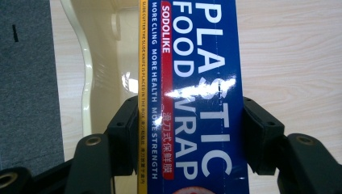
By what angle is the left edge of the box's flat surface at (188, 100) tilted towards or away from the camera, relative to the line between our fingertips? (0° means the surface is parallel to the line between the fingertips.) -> 5 degrees towards the camera
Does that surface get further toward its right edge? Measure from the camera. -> yes
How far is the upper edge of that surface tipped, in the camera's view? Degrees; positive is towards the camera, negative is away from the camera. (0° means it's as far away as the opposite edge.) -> -8
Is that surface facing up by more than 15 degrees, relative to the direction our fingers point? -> yes
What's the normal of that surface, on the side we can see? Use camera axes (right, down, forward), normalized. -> (0.08, -0.16, -0.98)
